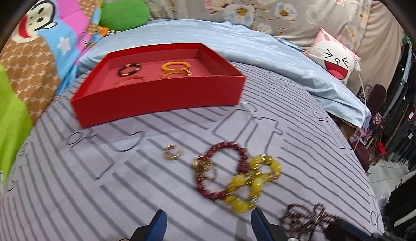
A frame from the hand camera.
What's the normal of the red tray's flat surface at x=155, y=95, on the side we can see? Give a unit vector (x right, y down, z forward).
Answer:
(0.28, 0.66, -0.70)
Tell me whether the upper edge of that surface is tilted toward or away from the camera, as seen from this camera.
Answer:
toward the camera
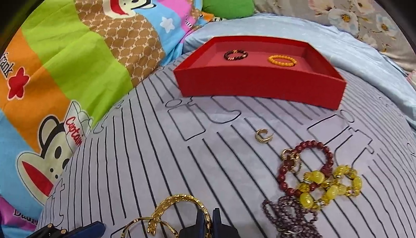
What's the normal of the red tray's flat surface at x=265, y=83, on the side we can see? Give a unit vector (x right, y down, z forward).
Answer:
(-0.26, 0.68, -0.69)
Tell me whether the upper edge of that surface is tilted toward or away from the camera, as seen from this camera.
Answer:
toward the camera
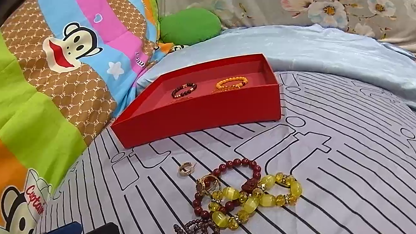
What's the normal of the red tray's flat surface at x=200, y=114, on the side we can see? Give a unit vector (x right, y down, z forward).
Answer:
(-0.12, 0.52, -0.85)
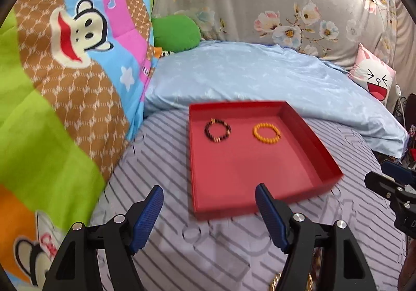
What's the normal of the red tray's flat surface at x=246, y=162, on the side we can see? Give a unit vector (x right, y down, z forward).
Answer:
(-0.02, -0.71, -0.71)
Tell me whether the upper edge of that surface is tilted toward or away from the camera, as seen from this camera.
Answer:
away from the camera
